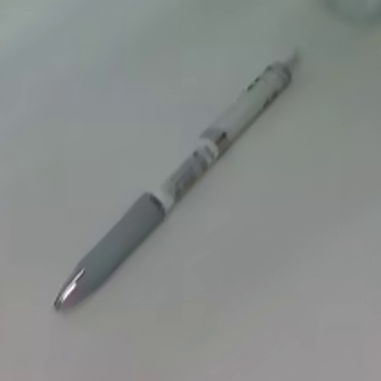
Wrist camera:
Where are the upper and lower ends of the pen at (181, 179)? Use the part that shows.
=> (297, 55) and (57, 310)
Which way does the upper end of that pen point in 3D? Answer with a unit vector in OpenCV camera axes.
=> (0.66, -0.68, 0.32)
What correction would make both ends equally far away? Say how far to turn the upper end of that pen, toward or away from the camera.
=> Turn it toward the camera by 19°.
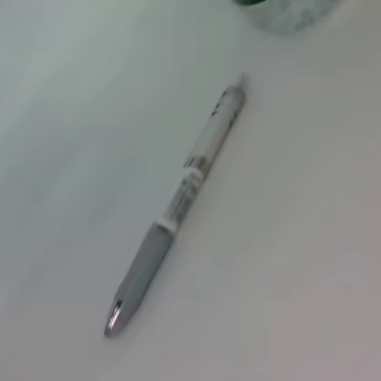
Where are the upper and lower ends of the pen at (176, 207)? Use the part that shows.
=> (242, 82) and (108, 338)
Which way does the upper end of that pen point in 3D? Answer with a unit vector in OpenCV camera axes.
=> (0.45, -0.84, 0.30)
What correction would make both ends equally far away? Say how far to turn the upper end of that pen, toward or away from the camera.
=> Turn it toward the camera by 16°.
